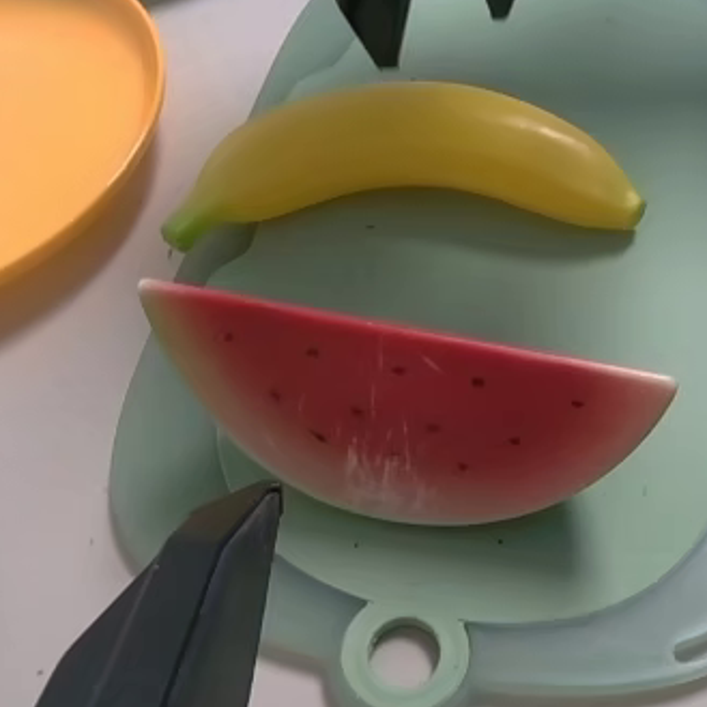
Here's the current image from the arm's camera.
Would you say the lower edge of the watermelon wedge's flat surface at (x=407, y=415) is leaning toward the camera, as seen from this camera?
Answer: no
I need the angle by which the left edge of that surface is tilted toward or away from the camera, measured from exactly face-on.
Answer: 16° away from the camera
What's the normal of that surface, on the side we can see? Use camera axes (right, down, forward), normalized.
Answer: x=-0.27, y=0.52, z=-0.81
